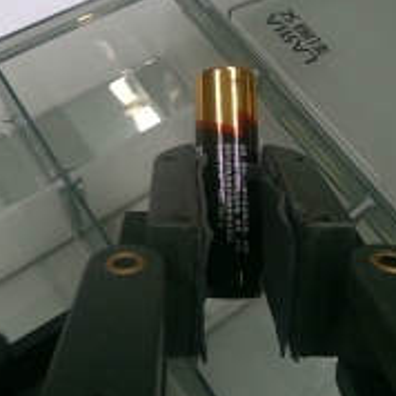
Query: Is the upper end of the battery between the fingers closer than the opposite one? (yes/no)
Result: No
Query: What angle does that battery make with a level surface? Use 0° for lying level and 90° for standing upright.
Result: 13 deg
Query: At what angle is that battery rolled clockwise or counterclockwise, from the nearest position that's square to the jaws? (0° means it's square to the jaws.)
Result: Counterclockwise by 3 deg
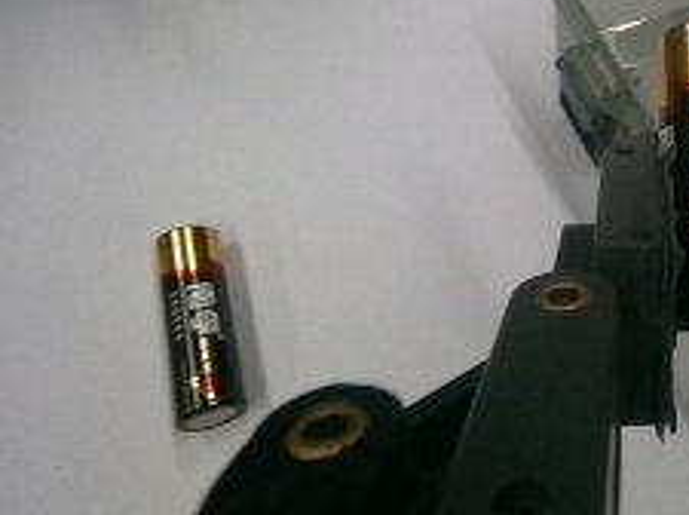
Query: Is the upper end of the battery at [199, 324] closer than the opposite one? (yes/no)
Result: No
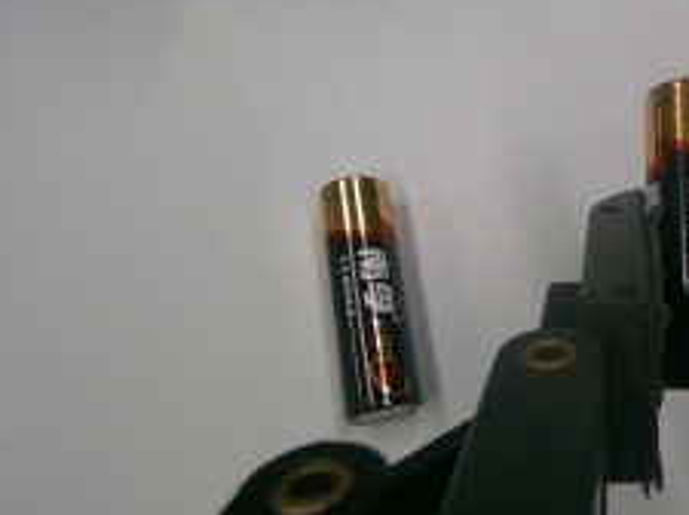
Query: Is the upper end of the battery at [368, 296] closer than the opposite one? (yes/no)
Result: No
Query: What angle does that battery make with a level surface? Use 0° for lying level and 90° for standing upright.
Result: 1 deg
